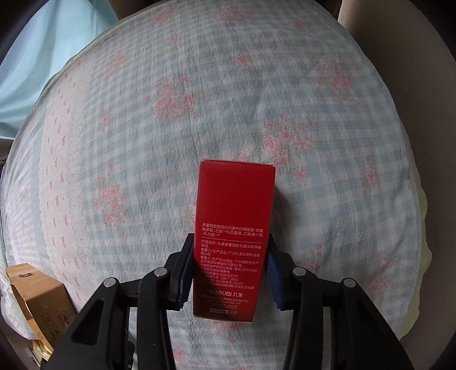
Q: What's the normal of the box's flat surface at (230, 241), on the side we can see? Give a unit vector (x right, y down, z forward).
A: x=-0.07, y=-0.05, z=-1.00
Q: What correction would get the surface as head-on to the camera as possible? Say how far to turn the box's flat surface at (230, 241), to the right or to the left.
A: turn it 3 degrees to the right
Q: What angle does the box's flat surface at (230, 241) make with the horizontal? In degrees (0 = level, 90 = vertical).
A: 4 degrees
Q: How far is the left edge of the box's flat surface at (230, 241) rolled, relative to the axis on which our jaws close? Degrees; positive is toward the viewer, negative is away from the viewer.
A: -4
